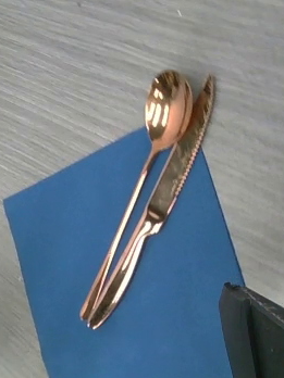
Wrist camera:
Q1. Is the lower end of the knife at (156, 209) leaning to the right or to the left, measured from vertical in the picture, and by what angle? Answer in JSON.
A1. {"direction": "left", "degrees": 27}

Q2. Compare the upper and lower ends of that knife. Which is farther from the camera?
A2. The lower end

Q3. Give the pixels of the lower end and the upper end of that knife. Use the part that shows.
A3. (94, 329) and (221, 80)

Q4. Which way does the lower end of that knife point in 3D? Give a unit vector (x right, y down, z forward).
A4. (-0.43, 0.89, 0.17)

